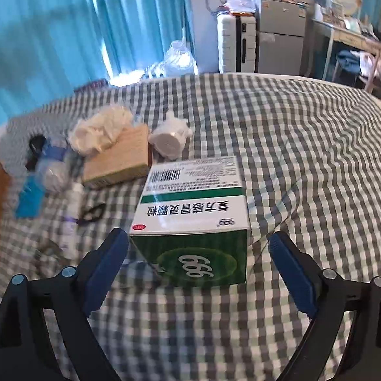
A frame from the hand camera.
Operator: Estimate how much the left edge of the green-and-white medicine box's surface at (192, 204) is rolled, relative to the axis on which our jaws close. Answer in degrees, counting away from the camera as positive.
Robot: 11
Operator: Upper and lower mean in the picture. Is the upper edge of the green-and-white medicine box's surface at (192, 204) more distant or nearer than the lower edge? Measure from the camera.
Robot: more distant
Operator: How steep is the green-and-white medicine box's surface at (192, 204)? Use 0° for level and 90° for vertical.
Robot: 17°
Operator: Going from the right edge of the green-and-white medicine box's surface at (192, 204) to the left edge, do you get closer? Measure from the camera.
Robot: no
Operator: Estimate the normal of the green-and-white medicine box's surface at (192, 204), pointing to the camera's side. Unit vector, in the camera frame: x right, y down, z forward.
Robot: x=-0.21, y=-0.70, z=-0.68
